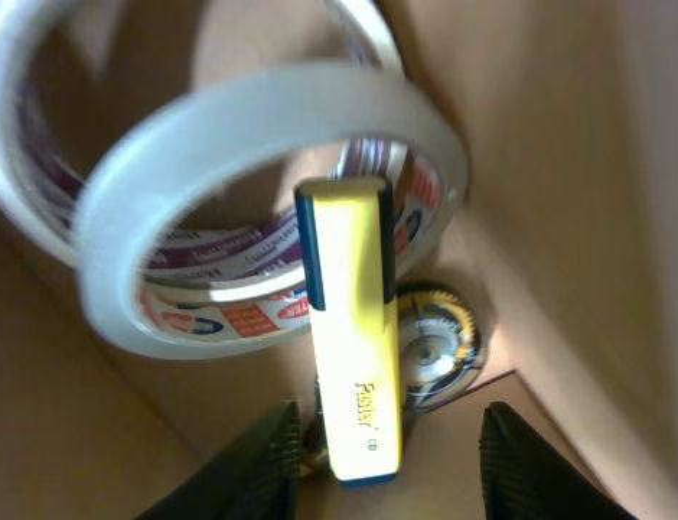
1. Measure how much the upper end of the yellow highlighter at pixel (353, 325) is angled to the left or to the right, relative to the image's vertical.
Left by 6°.
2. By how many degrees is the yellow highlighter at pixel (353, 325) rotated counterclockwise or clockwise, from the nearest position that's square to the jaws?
CCW by 3°.
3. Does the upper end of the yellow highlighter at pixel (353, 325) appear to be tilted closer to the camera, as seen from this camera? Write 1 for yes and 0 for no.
1
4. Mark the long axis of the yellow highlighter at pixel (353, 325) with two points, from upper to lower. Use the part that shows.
(339, 179) and (369, 483)
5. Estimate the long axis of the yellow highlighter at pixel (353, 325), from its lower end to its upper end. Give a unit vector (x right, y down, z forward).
x=-0.09, y=-0.88, z=-0.46
